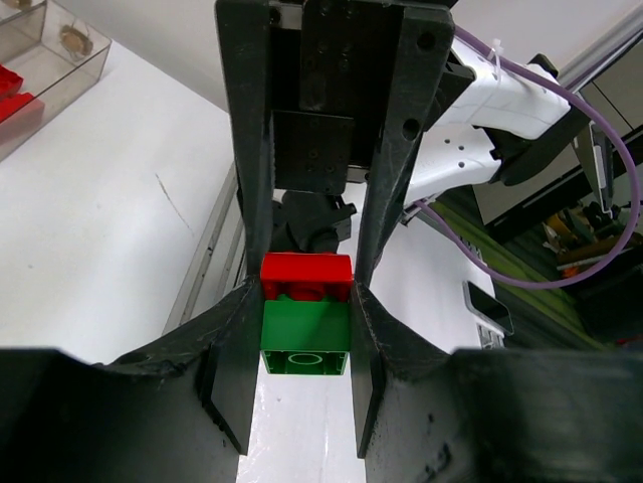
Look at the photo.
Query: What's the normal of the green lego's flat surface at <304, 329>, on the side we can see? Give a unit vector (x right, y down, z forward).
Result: (0.05, -0.25, -0.97)
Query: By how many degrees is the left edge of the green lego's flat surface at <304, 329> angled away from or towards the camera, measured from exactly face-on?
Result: 0 deg
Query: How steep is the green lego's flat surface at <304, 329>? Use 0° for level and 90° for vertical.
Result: 41 deg
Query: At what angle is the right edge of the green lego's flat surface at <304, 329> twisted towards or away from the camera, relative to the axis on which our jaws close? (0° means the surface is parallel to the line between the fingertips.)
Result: Away from the camera by 3 deg
